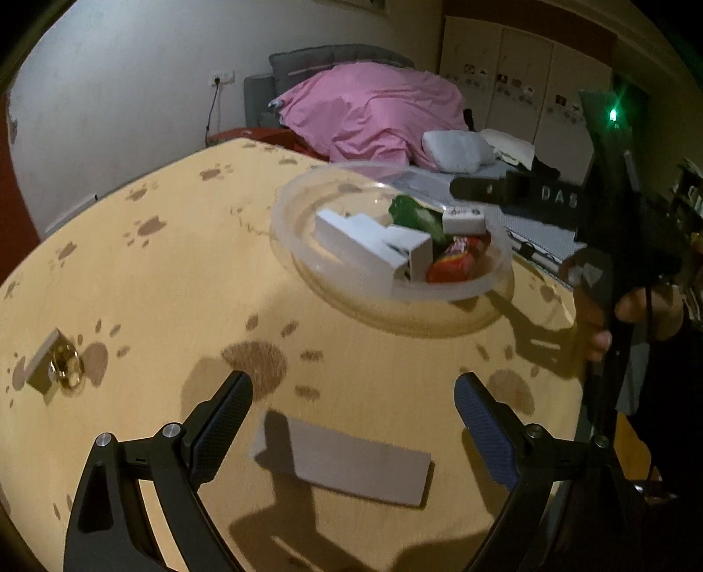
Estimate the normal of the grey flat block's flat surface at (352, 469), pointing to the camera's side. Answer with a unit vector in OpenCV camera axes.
[-0.02, -0.65, -0.76]
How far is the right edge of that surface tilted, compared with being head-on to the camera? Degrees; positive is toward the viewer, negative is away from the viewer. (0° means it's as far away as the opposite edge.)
1
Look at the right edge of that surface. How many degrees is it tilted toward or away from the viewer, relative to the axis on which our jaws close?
2 degrees toward the viewer
